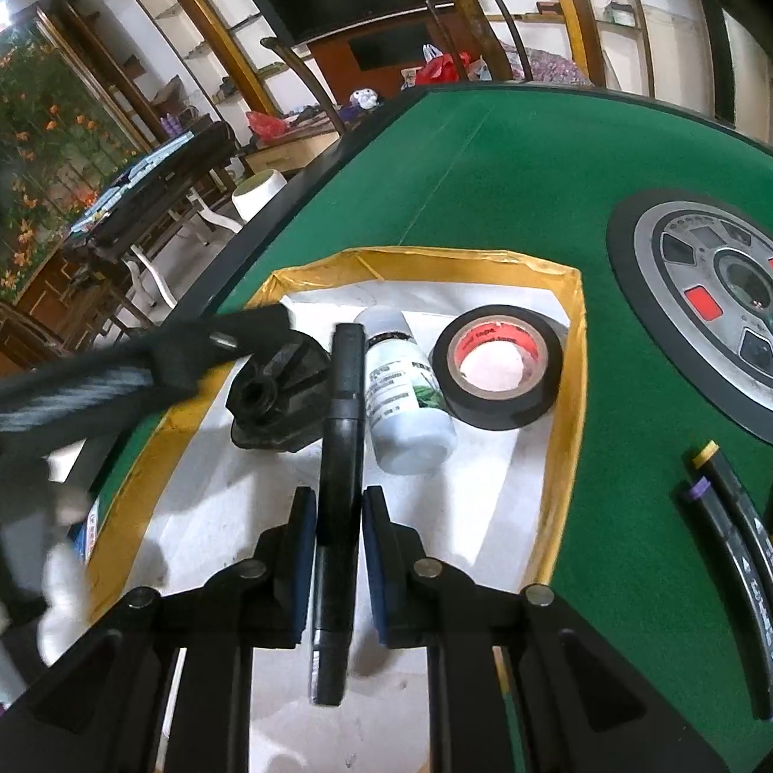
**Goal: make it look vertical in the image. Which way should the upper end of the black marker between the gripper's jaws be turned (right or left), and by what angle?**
turn it left by 4 degrees

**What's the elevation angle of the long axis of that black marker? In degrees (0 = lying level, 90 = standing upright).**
7 degrees

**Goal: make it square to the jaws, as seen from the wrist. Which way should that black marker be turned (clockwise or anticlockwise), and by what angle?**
turn it anticlockwise by 5 degrees

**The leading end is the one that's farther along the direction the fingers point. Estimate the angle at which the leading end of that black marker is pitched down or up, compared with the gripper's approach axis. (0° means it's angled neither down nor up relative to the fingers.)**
up by 53 degrees

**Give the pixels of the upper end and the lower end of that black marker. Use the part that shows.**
(x=352, y=323) and (x=324, y=706)

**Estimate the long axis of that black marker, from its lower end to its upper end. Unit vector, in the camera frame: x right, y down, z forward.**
[0.02, -0.91, 0.41]

